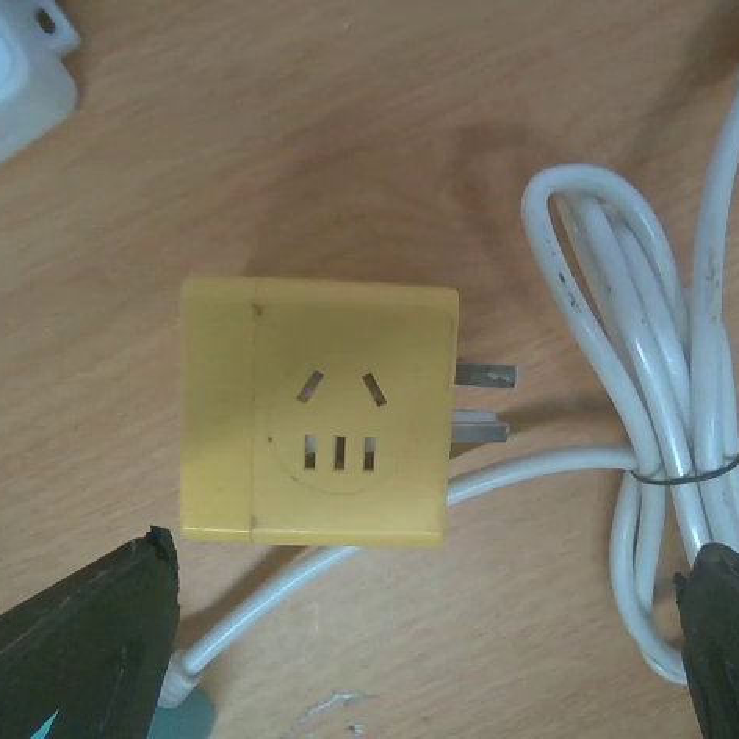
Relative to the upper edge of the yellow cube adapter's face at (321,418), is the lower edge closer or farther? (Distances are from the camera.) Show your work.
Normal (right, down, forward): [-0.02, 0.13, -0.99]
Result: Farther
